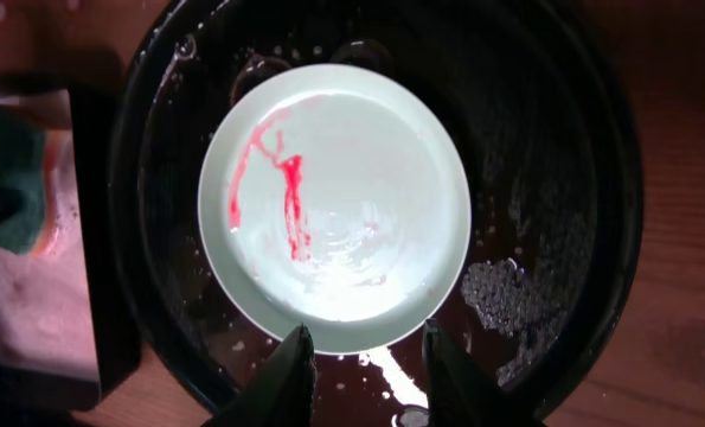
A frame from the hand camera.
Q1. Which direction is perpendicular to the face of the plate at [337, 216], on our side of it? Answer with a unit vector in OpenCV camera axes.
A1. x=-0.31, y=0.11, z=-0.94

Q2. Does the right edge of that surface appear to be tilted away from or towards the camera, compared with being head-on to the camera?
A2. Towards the camera.

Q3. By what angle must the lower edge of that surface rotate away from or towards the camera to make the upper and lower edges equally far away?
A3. Turn it 7 degrees towards the camera.

